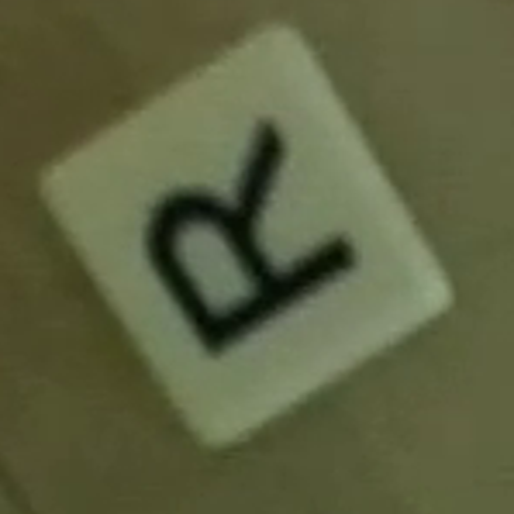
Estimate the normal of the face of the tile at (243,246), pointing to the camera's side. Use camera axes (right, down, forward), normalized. (-0.27, -0.07, -0.96)
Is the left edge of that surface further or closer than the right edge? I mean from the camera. Further.
